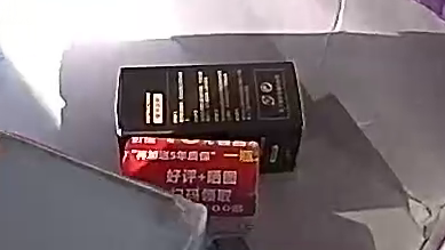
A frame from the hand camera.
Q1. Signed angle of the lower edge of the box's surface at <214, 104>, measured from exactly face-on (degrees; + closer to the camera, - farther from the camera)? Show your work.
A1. Normal (right, down, forward): [0.06, -0.57, -0.82]
Result: 36

